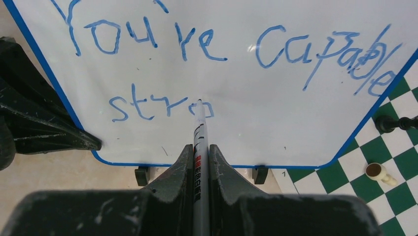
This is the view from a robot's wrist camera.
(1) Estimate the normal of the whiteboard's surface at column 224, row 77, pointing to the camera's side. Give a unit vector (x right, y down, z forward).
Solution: (0.00, 0.69, -0.72)
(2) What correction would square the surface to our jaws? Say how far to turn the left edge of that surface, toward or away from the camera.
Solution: 0 deg.
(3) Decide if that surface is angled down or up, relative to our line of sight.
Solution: Down.
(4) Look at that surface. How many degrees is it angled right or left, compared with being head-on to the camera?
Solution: 4 deg right.
